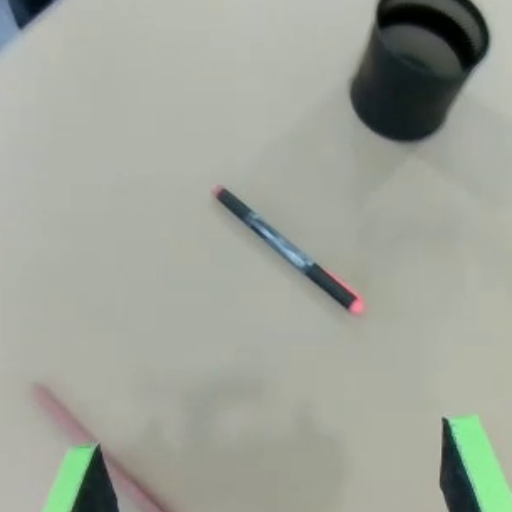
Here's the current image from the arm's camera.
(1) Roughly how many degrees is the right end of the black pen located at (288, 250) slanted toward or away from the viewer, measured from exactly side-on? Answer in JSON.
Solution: {"direction": "toward", "degrees": 8}
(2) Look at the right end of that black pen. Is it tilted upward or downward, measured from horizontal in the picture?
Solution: Down
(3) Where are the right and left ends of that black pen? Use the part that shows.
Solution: (361, 311) and (214, 188)
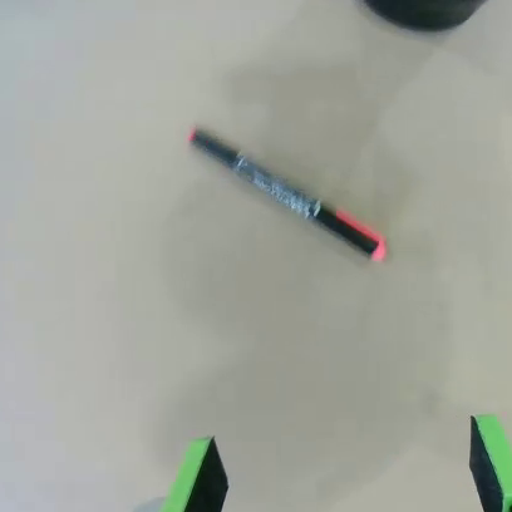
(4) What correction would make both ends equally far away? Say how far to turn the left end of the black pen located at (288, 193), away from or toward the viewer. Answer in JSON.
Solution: {"turn": "away", "degrees": 1}
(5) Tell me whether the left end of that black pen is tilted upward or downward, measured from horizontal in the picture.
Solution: Up
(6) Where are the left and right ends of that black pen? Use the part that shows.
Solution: (189, 135) and (385, 254)
